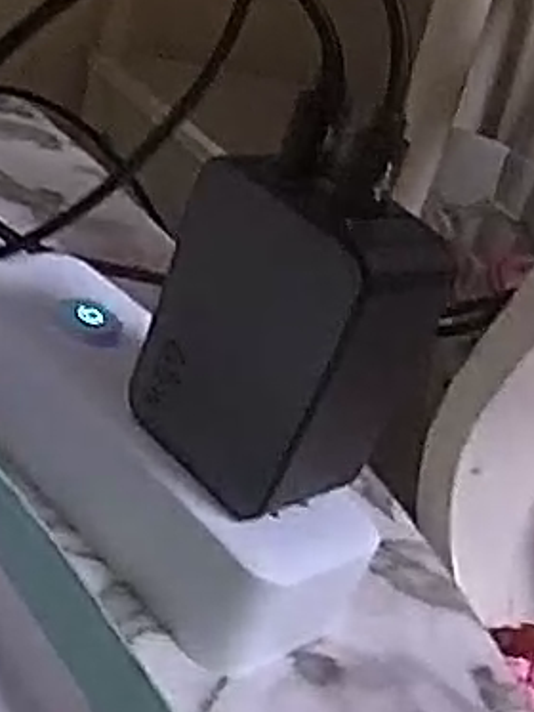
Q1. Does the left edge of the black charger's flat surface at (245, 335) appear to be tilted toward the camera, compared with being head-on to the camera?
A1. nope

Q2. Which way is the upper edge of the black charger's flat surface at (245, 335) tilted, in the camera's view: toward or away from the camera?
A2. toward

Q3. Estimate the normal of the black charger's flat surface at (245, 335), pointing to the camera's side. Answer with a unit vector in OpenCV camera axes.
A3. (-0.57, 0.17, -0.80)

